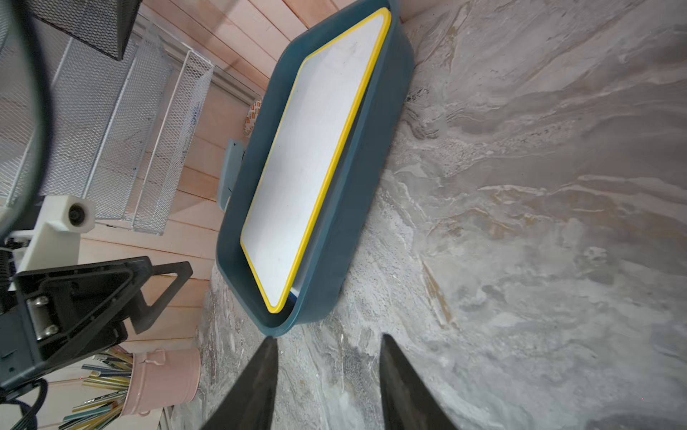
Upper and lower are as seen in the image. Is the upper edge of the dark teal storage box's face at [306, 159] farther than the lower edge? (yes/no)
Yes
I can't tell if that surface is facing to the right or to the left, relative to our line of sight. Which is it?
Left
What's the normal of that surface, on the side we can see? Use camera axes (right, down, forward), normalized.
(-0.73, -0.27, -0.63)
